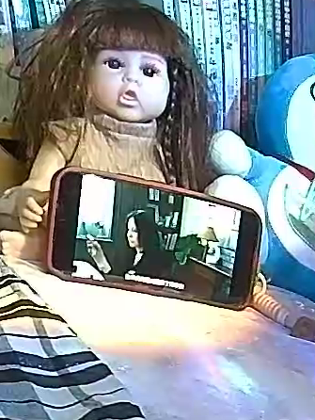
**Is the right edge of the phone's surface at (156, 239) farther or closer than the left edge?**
Farther.

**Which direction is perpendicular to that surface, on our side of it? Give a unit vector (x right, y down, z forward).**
[0.41, 0.04, -0.91]

